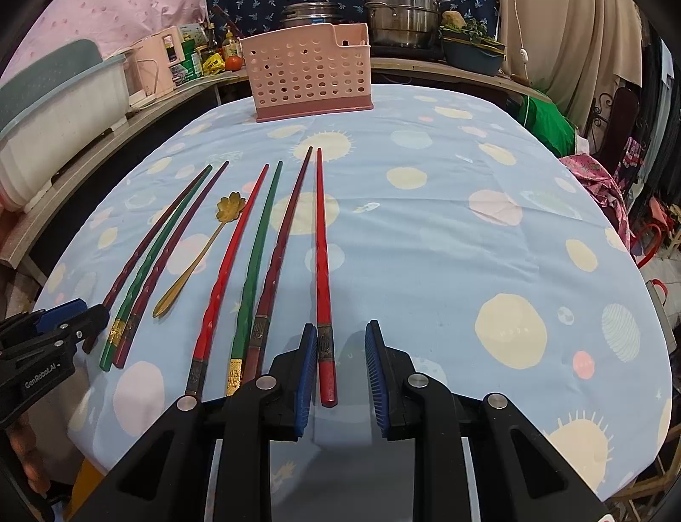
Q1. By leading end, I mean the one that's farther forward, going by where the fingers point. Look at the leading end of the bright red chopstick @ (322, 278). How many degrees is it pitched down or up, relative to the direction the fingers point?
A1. Up by 35°

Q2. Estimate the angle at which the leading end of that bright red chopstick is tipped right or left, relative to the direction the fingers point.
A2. Left by 5°

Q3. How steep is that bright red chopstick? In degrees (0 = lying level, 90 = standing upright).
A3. 1°

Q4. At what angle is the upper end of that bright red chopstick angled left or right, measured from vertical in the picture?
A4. Left by 2°

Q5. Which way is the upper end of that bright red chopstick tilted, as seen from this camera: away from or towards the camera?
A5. Away

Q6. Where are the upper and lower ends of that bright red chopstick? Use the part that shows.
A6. (319, 148) and (328, 407)

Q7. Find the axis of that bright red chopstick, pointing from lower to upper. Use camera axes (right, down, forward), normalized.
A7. x=-0.07, y=-0.74, z=0.66

